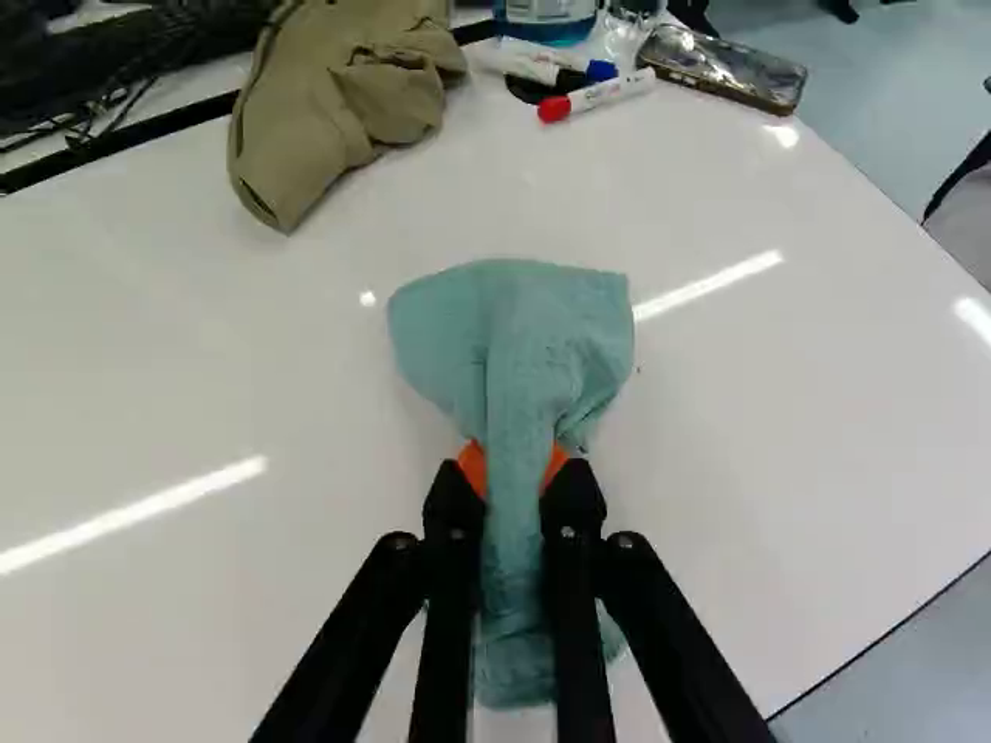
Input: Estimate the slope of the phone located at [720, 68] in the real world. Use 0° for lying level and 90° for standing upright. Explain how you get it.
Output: Ends: left [641, 43]; right [802, 96]
Axis, right to left (right, down, forward): x=-0.87, y=-0.44, z=0.22
Up: x=-0.04, y=-0.41, z=-0.91
Result: 1 deg
